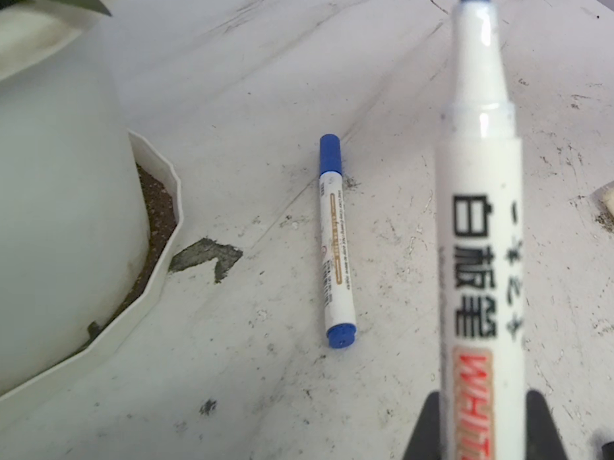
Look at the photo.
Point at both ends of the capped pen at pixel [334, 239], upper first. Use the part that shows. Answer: [328, 134] and [341, 348]
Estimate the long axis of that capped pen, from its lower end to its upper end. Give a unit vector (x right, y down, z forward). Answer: [-0.03, -0.76, 0.64]
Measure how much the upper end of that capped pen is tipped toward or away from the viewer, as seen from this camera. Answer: Away by 41°.
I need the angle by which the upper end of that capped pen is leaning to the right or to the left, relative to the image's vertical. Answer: Left by 3°.
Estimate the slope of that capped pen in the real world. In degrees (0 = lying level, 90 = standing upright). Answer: 1°.
